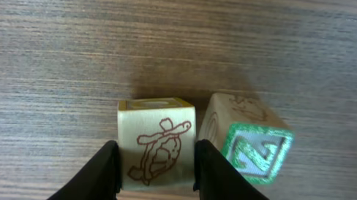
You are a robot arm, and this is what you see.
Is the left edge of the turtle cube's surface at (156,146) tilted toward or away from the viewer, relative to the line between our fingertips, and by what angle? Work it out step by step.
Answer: Normal (right, down, forward): (0.19, 0.12, -0.98)
Line between the fingertips: (1.00, 0.01, 0.08)
Result: Toward by 6°.
